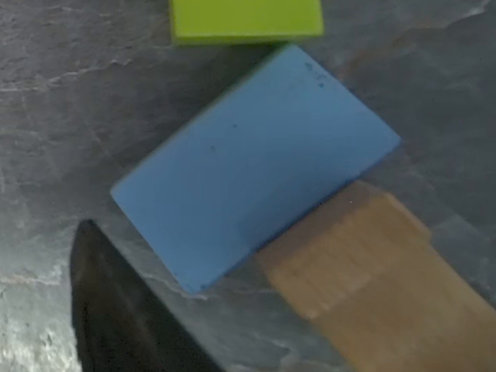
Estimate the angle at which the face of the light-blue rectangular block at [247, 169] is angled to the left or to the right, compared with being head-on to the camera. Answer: To the right by 7°.
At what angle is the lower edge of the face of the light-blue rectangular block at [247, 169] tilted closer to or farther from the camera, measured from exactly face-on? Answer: Farther from the camera by 7°.
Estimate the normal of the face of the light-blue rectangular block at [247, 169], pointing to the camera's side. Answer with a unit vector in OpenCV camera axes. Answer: x=0.12, y=0.15, z=-0.98
